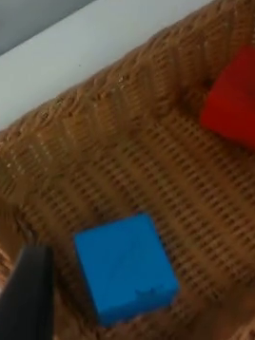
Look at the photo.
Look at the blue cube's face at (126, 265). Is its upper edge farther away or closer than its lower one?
Farther away

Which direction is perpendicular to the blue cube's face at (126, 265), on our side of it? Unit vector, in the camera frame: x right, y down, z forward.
(0.04, -0.40, -0.92)

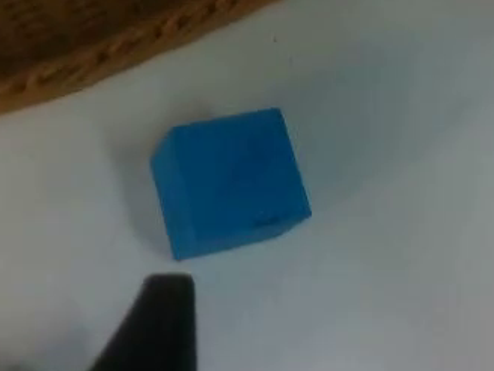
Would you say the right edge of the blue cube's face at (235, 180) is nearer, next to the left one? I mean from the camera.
Nope

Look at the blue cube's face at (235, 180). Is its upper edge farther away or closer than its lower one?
Farther away

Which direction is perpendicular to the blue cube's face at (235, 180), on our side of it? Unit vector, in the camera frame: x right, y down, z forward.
(0.26, -0.26, -0.93)

